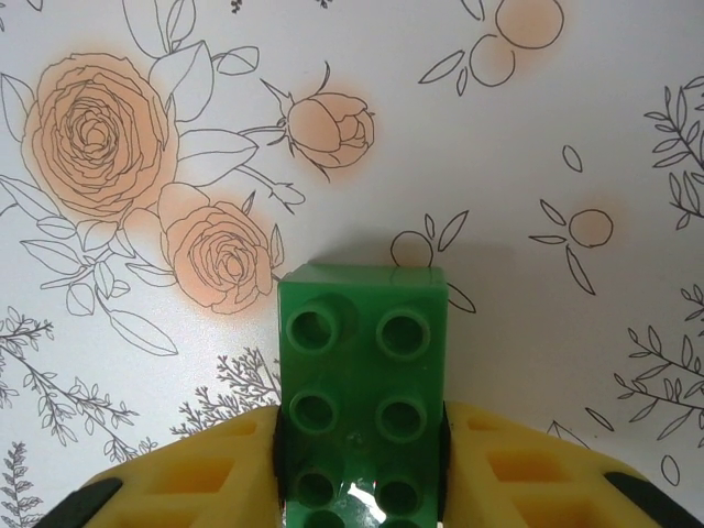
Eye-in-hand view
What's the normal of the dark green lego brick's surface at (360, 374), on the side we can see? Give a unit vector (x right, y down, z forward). x=-0.12, y=0.14, z=-0.98
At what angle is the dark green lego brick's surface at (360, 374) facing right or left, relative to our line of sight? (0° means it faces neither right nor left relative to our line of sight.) 7 degrees left.
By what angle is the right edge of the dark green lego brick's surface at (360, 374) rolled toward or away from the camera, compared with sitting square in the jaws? 7 degrees toward.
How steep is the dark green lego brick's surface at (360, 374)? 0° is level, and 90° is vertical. 4 degrees.
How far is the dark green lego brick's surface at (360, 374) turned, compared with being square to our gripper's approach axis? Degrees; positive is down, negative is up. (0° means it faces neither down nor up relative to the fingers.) -17
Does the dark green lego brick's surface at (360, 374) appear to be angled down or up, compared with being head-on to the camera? Down.
